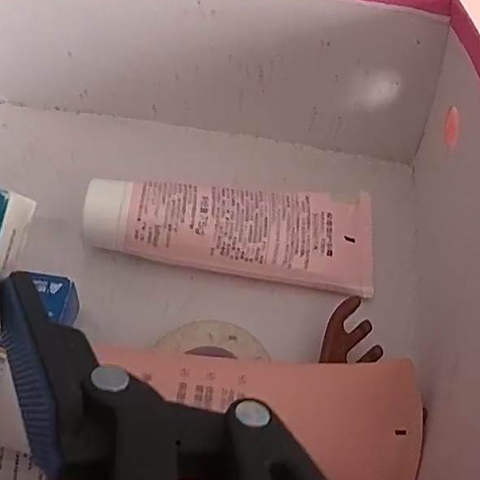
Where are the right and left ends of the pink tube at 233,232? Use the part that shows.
380,251 and 82,211
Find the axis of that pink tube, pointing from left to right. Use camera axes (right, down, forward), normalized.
x=0.98, y=0.14, z=0.17
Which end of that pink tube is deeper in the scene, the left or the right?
Right.
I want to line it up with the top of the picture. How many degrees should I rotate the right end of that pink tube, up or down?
Turn it 8 degrees up.
